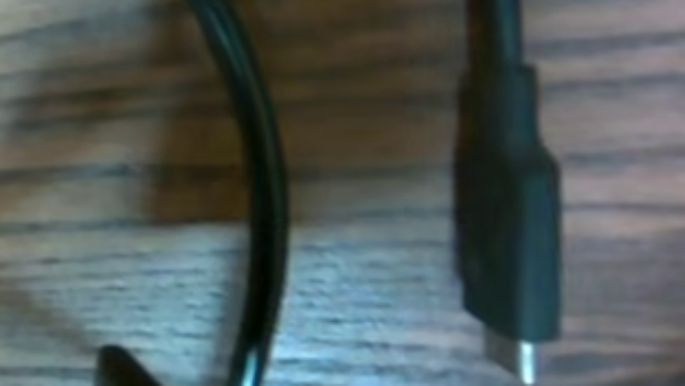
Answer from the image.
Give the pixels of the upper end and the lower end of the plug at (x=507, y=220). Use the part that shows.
(x=496, y=66) and (x=518, y=383)
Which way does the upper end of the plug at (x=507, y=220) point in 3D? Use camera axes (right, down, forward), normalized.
x=-0.07, y=-0.95, z=-0.29
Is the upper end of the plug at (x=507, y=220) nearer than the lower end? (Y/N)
Y
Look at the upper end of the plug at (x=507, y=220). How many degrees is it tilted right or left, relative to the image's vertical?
Left by 4°.
